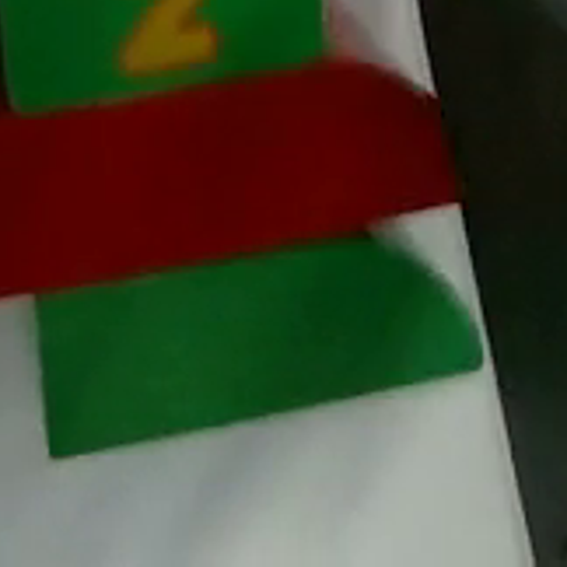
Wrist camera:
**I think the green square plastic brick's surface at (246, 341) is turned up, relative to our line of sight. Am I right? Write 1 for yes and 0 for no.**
0

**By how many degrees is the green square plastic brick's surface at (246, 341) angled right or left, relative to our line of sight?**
Right by 17 degrees.

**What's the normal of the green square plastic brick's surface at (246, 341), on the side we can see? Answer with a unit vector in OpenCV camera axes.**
[0.27, 0.52, -0.81]

